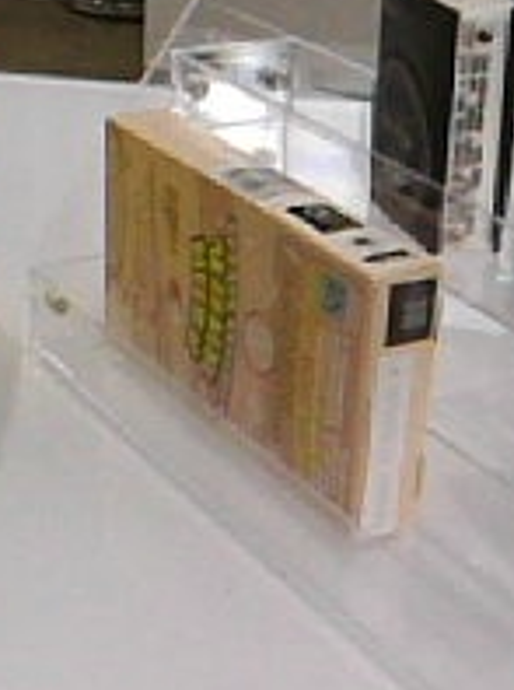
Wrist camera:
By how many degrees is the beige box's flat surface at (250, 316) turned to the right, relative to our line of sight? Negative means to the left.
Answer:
-59
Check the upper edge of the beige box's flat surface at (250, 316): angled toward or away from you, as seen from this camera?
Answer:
toward me
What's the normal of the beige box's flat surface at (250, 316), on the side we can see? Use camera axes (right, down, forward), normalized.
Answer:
[-0.84, 0.17, -0.51]
